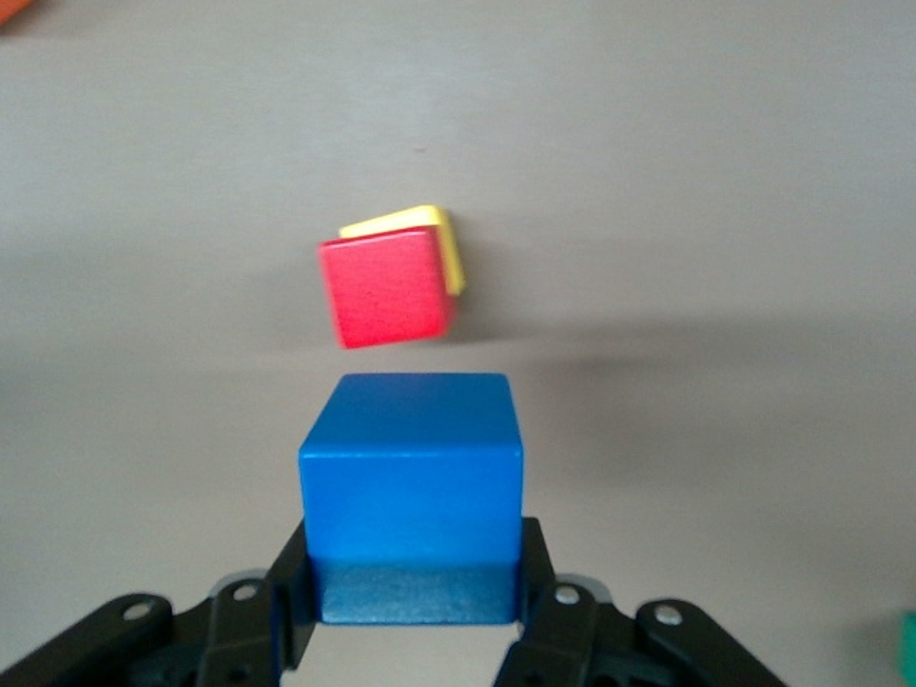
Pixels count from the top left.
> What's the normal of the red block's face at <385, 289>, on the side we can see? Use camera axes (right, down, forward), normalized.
(-0.10, 0.26, -0.96)
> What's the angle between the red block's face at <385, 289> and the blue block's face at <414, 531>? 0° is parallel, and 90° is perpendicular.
7 deg
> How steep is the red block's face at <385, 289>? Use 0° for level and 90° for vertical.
3 deg
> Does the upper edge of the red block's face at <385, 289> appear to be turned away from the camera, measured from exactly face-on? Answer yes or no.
no
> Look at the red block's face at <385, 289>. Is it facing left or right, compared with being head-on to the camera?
left
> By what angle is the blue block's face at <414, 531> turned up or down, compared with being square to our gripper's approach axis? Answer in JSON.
{"direction": "down", "degrees": 4}
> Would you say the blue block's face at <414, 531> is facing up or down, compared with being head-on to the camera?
down
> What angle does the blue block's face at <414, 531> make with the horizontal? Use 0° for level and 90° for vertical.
5 deg
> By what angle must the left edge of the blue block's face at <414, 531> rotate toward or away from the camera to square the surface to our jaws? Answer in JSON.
{"turn": "toward", "degrees": 2}
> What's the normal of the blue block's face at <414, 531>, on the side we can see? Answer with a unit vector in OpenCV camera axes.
(-0.03, 0.18, -0.98)
